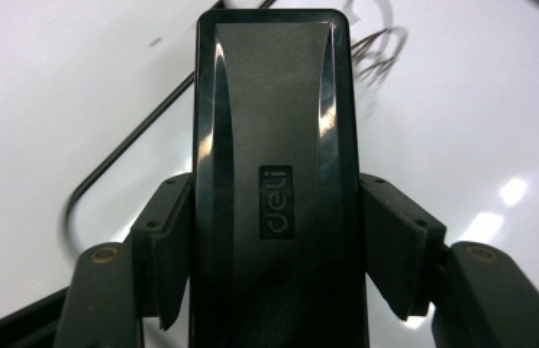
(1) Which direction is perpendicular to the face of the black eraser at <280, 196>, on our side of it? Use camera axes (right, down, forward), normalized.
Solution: [0.05, -0.16, -0.99]
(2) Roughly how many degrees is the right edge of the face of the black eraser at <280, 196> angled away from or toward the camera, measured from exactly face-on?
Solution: Away by 5°.
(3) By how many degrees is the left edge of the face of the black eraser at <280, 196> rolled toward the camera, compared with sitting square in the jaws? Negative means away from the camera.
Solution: -1
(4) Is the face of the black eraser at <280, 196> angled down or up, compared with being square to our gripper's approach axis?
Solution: Up.
